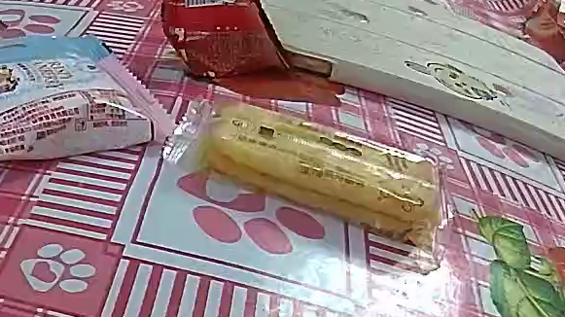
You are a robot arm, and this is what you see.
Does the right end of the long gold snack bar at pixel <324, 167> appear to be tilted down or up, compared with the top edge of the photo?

down

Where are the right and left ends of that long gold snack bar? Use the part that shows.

<441, 213> and <202, 128>

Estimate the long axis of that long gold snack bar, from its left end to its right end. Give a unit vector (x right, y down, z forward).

[0.96, 0.29, -0.02]

